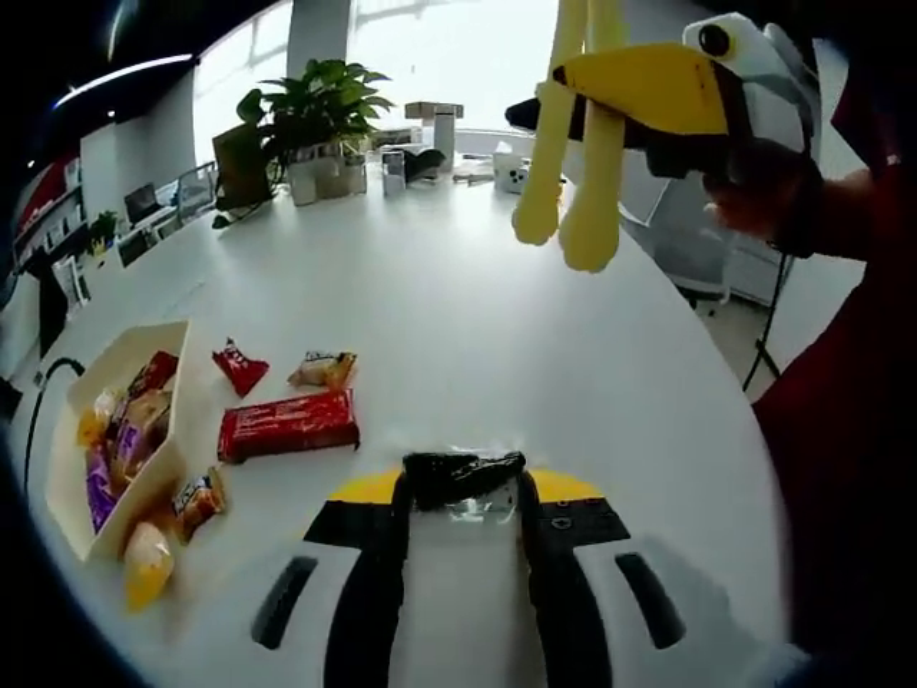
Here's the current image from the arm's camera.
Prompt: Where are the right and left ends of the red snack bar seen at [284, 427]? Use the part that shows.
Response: [357, 415] and [213, 436]

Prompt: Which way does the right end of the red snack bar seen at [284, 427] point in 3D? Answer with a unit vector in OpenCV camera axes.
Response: [0.96, -0.19, 0.22]

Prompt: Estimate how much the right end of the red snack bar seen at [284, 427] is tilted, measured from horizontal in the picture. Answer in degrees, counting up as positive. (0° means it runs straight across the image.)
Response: 9

